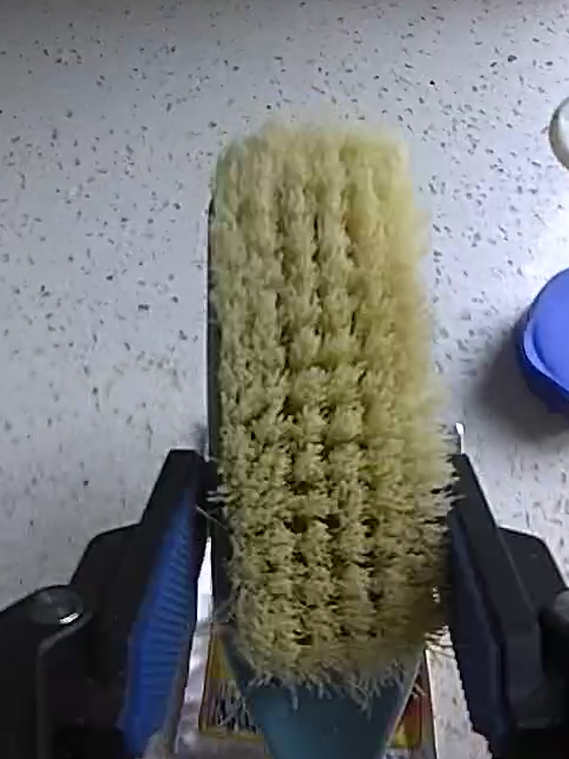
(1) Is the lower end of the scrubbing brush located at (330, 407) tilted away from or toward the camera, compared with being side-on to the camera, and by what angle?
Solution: toward by 7 degrees
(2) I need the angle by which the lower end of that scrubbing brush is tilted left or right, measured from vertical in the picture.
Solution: right by 2 degrees
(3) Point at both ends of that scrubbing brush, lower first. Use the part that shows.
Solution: (342, 694) and (318, 119)
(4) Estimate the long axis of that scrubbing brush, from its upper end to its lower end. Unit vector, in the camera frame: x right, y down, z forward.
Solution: (0.03, 0.99, -0.14)
